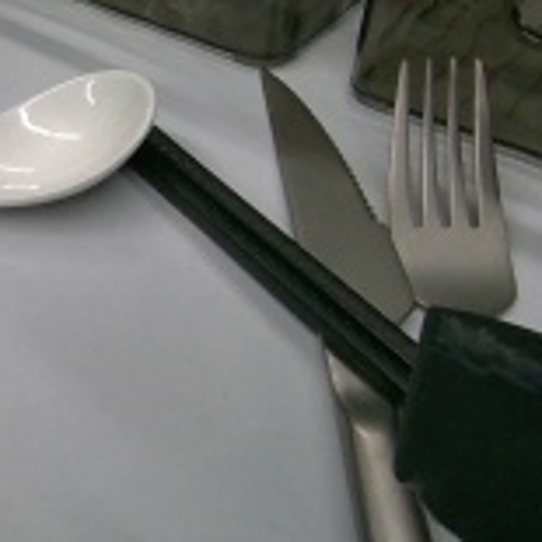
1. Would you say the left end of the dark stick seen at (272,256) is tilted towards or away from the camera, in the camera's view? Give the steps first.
Ends: left (142,141); right (417,386)
Axis, right to left (right, down, forward): [-0.62, -0.60, 0.51]
Result: Away from the camera
